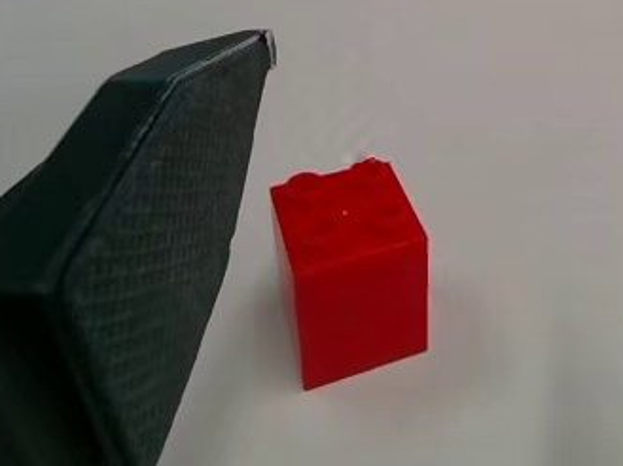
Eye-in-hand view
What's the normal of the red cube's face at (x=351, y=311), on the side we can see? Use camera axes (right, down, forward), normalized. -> x=0.19, y=0.61, z=-0.77
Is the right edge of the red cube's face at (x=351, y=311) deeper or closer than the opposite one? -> Deeper.
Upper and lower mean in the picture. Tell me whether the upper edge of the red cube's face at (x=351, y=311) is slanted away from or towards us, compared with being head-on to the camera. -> Towards.
